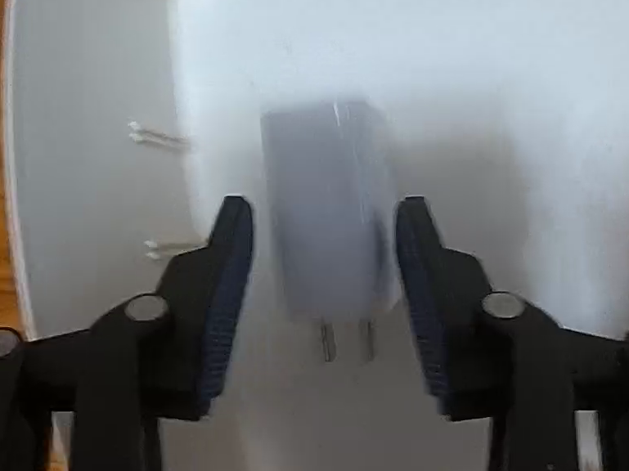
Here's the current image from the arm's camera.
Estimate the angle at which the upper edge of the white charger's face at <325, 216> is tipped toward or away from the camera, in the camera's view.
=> 0 degrees
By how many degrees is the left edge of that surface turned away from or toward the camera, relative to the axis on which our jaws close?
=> 12 degrees away from the camera
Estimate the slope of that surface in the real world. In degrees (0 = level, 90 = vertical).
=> 1 degree
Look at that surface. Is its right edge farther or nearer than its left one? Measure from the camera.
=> Nearer
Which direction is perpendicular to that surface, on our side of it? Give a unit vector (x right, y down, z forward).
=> x=-0.21, y=0.04, z=-0.98
